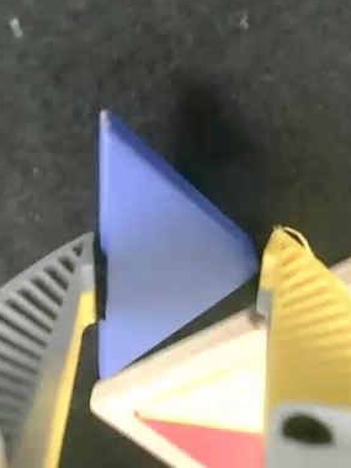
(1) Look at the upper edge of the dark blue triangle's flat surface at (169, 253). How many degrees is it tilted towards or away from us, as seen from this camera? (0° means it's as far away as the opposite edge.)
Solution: Towards by 42 deg.
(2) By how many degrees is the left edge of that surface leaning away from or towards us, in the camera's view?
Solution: Towards by 8 deg.
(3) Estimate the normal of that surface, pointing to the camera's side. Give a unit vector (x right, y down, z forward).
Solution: (0.11, 0.64, -0.76)
